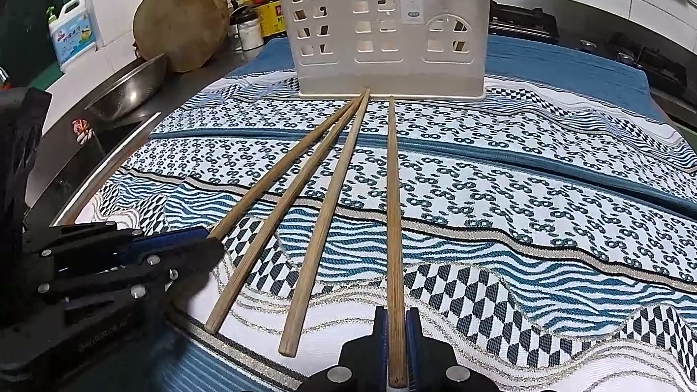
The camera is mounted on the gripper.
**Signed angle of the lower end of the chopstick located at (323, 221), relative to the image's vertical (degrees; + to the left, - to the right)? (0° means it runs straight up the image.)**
18

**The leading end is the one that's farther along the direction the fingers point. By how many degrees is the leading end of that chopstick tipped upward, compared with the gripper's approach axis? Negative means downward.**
39

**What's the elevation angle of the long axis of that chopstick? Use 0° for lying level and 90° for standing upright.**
1 degree

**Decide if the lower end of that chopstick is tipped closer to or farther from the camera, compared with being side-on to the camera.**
Closer to the camera

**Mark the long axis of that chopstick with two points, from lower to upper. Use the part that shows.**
(286, 356) and (371, 89)

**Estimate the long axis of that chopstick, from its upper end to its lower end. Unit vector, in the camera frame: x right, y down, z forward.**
(-0.20, 0.70, -0.68)

